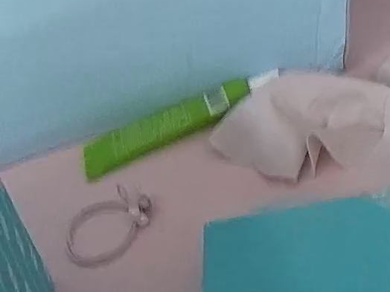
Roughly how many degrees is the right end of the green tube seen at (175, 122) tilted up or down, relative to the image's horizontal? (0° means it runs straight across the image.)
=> Up by 26°.
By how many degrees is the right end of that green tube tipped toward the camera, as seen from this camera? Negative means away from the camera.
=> 1
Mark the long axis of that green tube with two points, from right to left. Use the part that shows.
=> (272, 78) and (83, 171)
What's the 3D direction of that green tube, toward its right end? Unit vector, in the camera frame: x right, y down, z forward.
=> [0.92, -0.40, 0.00]
